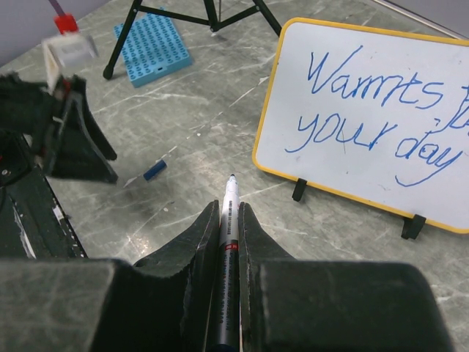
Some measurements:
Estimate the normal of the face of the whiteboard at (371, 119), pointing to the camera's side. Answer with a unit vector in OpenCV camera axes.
x=-0.39, y=0.19, z=-0.90

